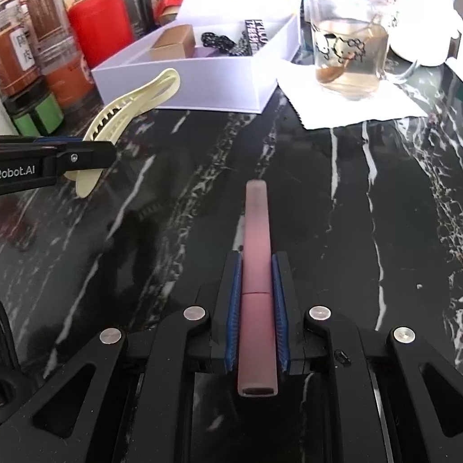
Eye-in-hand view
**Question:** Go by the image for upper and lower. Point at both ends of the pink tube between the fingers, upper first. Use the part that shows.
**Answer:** <256, 180> and <259, 397>

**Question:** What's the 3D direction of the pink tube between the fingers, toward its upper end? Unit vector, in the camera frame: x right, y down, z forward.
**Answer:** x=0.07, y=-0.61, z=0.79

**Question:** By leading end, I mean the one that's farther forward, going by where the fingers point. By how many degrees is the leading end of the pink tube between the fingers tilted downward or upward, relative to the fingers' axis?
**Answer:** up by 13 deg

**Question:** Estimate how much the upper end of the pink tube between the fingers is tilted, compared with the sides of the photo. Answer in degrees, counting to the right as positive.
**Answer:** -1

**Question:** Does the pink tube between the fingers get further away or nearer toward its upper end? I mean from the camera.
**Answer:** further away

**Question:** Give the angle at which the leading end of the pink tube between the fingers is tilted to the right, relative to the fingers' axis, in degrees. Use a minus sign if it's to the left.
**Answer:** 0

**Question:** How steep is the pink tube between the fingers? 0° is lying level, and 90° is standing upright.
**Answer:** 19 deg

